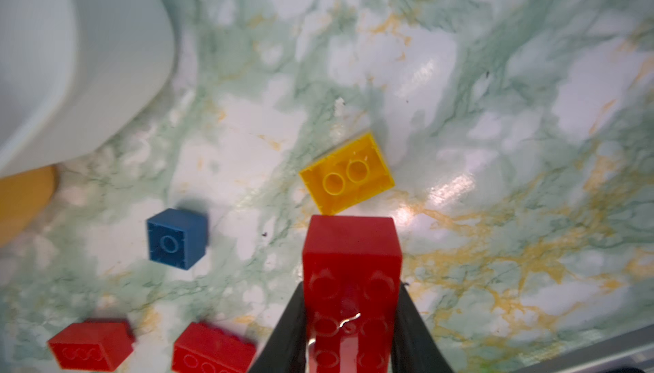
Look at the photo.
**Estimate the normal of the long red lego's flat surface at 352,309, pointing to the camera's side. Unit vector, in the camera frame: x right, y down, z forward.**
x=-0.11, y=0.35, z=-0.93

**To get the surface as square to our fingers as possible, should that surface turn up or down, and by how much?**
Turn it down by 12°

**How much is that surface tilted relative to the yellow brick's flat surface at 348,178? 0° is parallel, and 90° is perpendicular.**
7°

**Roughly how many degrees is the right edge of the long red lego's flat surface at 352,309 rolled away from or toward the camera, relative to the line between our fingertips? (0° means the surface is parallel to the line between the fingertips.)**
Toward by 3°

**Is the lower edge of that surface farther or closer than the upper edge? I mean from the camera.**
Farther

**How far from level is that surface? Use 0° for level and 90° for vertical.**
6°

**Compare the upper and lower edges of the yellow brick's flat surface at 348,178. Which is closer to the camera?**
Upper

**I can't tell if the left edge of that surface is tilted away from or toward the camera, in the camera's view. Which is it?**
Away

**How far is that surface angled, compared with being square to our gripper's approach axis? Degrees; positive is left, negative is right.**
10

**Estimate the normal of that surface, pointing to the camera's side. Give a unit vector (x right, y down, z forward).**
x=-0.22, y=0.33, z=-0.92

